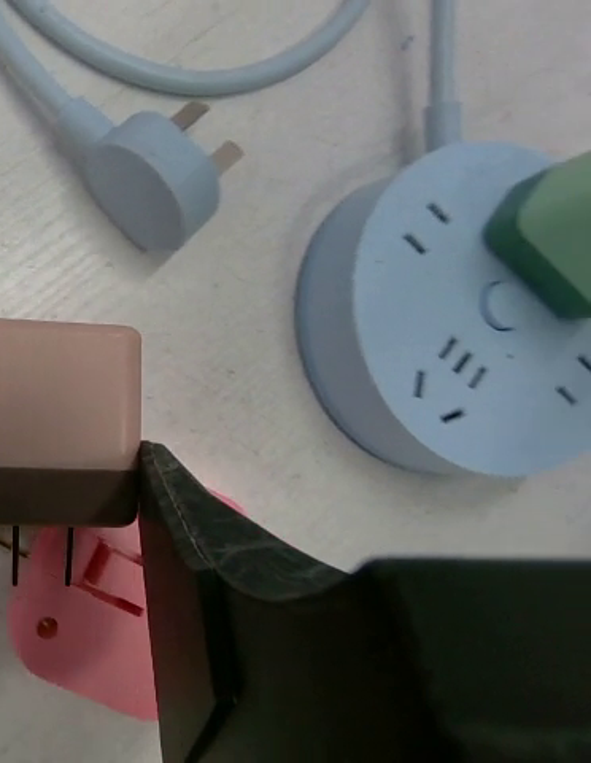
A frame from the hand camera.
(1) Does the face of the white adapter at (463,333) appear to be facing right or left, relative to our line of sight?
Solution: right
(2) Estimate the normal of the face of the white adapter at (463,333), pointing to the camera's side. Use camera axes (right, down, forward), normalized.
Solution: (0.50, -0.07, -0.87)
